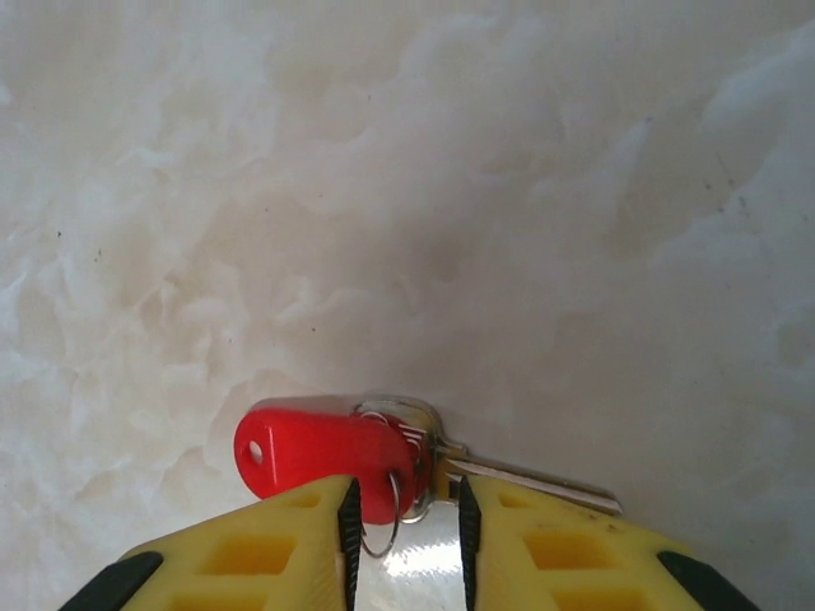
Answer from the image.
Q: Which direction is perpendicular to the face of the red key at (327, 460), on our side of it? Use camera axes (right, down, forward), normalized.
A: x=-0.46, y=0.11, z=-0.88
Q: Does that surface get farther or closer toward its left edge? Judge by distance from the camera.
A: farther
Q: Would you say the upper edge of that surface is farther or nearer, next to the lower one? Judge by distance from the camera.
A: nearer
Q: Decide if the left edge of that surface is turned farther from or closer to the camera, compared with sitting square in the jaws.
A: farther
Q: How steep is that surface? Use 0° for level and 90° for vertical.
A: 3°
